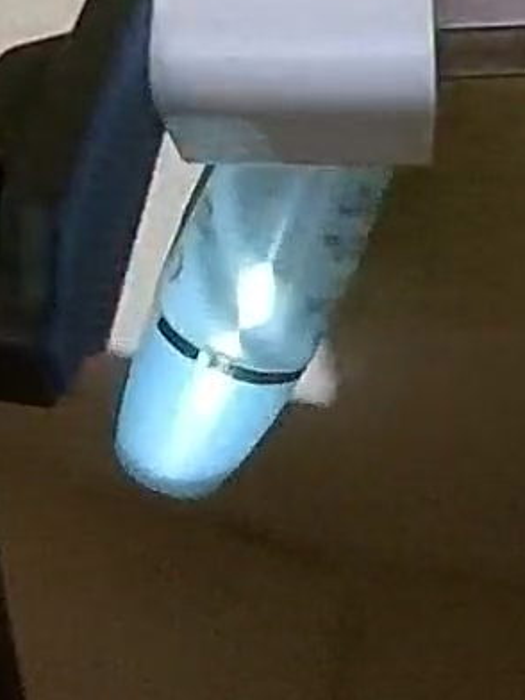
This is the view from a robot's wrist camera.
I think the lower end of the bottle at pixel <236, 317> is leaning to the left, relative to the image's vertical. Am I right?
yes
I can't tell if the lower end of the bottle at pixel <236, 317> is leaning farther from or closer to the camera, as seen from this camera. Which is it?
farther from the camera
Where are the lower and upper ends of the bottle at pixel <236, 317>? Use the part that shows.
<157, 492> and <313, 139>
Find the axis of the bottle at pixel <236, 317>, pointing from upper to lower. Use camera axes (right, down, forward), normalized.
x=-0.35, y=0.80, z=0.50
